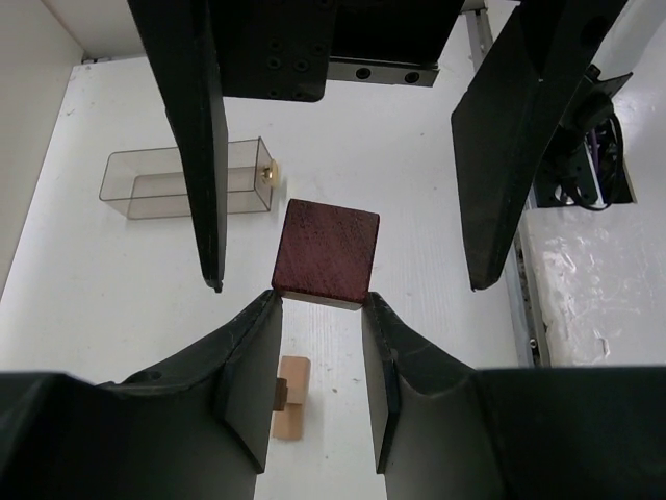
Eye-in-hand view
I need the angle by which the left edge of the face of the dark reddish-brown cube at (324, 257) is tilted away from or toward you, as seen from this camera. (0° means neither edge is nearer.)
2 deg away.

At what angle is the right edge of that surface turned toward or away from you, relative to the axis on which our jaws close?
0 deg.

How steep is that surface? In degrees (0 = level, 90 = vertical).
12 deg.

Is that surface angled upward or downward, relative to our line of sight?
Up.

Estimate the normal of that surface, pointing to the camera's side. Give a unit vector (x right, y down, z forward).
[-0.02, -0.22, -0.98]

